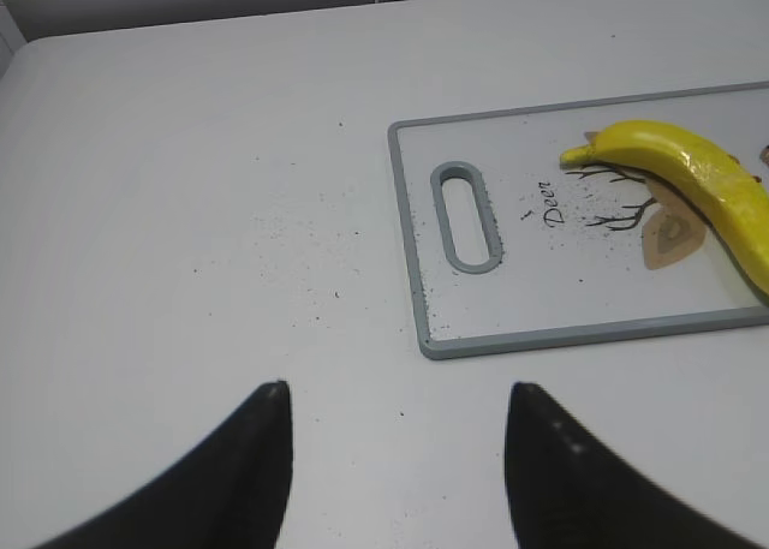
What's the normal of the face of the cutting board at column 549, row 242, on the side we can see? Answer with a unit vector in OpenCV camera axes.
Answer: (-0.06, -0.60, -0.80)
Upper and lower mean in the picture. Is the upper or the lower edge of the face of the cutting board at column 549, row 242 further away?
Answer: the upper edge
